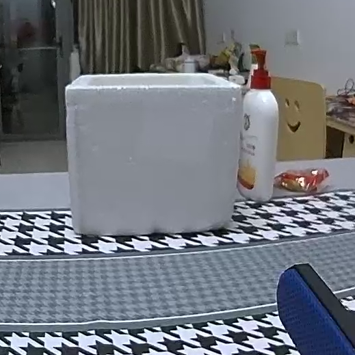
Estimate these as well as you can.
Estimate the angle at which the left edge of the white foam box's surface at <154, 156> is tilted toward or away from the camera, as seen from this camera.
5 degrees toward the camera.
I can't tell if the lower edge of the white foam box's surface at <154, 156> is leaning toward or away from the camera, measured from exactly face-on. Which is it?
Away from the camera.
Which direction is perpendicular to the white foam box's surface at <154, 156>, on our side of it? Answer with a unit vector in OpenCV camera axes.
(0.13, 0.34, -0.93)
